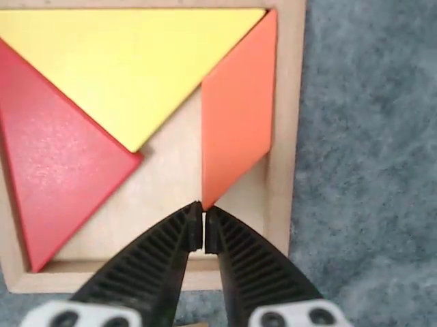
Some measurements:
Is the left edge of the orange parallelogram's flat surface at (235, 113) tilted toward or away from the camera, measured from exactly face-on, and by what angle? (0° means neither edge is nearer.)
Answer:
5 degrees toward
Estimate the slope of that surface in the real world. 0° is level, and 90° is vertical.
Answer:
1 degree
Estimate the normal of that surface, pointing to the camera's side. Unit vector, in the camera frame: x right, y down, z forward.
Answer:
(0.04, 0.26, -0.96)
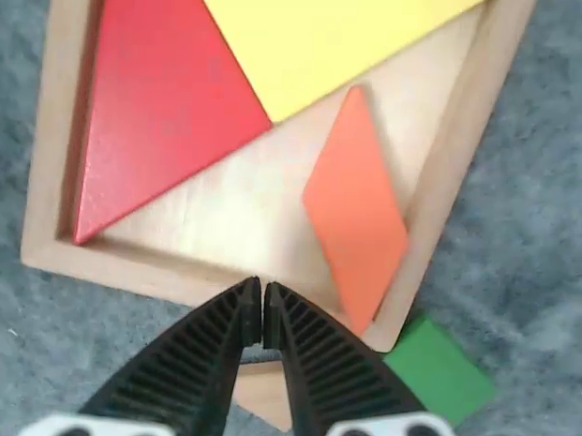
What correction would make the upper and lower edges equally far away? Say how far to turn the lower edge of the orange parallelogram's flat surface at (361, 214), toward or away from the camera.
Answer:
Turn it 11 degrees toward the camera
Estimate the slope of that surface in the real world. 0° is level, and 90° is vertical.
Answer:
6 degrees
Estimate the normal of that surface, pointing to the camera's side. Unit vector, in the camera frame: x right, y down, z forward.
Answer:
(-0.08, 0.20, -0.98)
